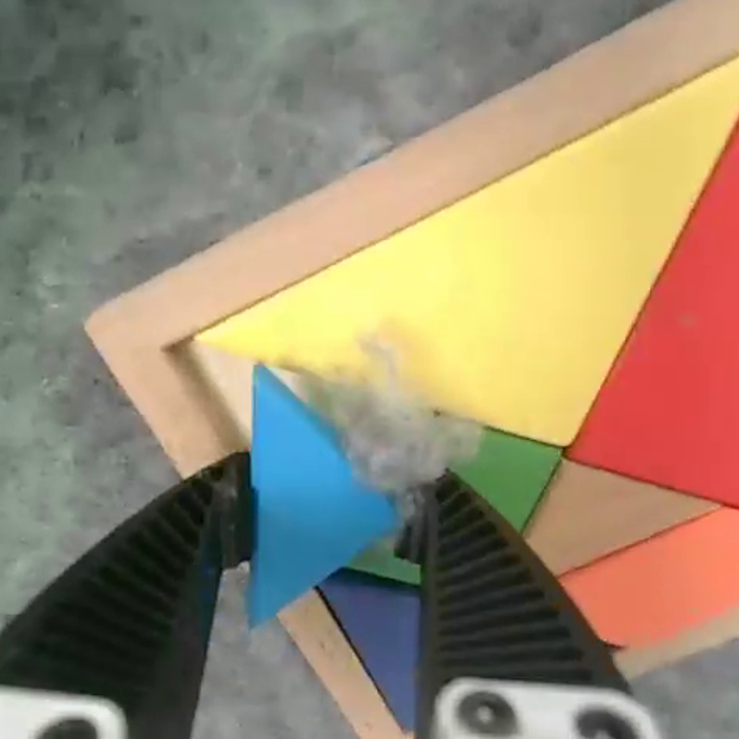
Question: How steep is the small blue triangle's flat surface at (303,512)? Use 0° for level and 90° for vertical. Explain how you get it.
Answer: Normal (right, down, forward): [-0.01, 0.25, -0.97]
Up: [0.18, 0.38, -0.91]
Result: 14°

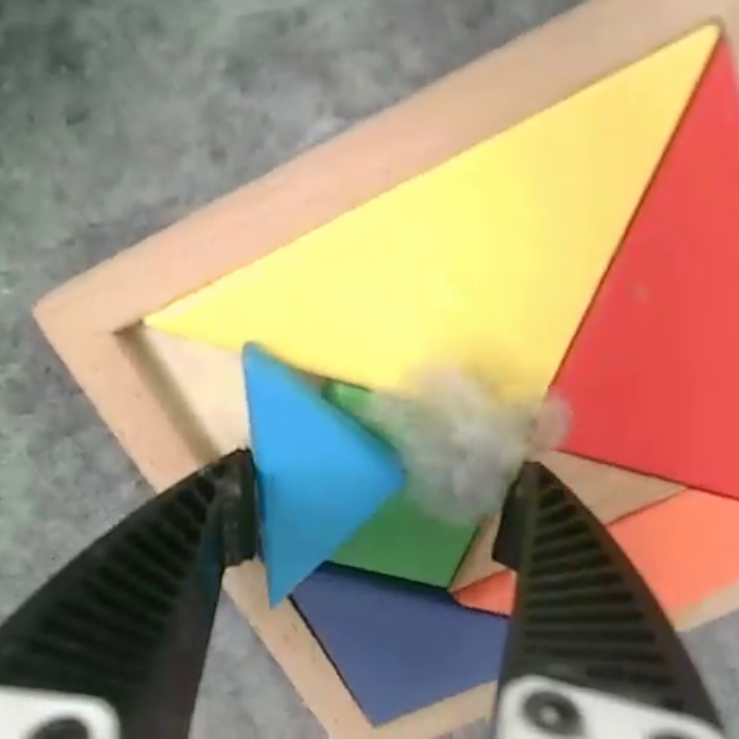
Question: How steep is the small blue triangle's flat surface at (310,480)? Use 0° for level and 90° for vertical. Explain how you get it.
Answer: Normal (right, down, forward): [0.11, 0.34, -0.93]
Up: [0.20, 0.37, -0.91]
Result: 6°

